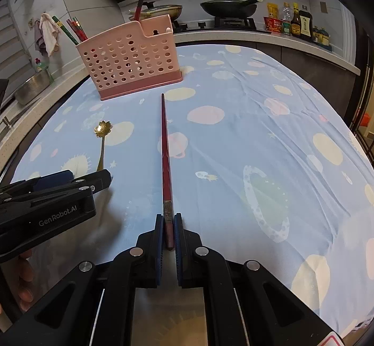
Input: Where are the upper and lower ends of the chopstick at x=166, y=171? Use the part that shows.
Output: x=162, y=93 and x=170, y=250
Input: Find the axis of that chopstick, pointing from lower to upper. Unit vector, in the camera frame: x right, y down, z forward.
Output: [-0.11, -0.78, 0.62]
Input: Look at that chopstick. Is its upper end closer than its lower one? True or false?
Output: false
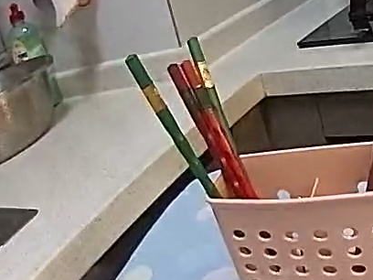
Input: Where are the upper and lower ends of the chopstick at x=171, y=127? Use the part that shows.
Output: x=128, y=55 and x=216, y=199
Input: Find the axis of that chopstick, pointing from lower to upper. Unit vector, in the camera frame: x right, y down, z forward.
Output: [-0.52, -0.82, -0.25]
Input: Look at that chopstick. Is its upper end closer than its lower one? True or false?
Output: true
